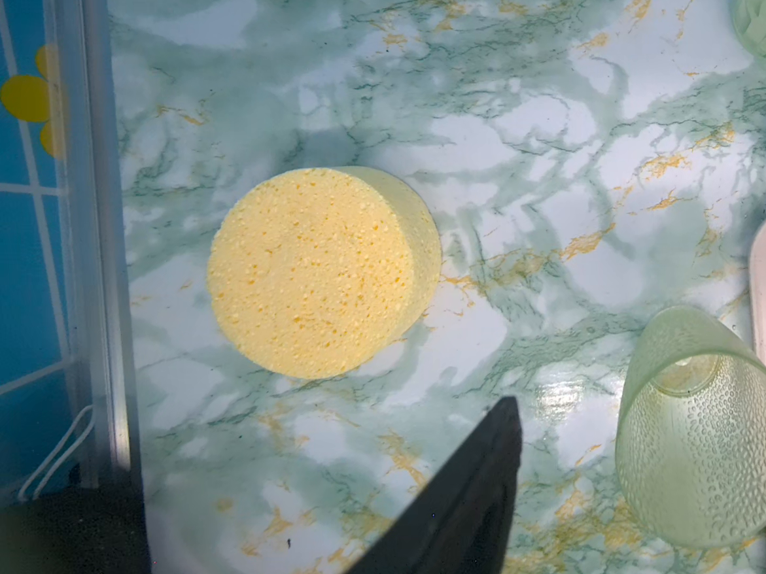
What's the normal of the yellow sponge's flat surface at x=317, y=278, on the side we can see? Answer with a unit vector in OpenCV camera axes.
(-0.44, 0.23, -0.87)
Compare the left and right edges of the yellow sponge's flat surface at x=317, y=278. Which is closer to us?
the right edge
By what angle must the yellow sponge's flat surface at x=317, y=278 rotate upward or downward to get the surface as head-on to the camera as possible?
turn it 14 deg upward
